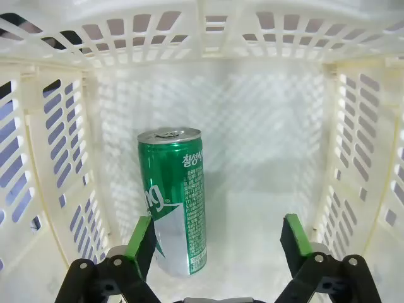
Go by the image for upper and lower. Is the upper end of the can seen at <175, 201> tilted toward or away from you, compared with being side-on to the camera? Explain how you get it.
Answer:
Ends: upper <169, 127>; lower <184, 275>
Axis, lower to upper (right, down, forward): [-0.05, -0.96, -0.27]
Result: toward
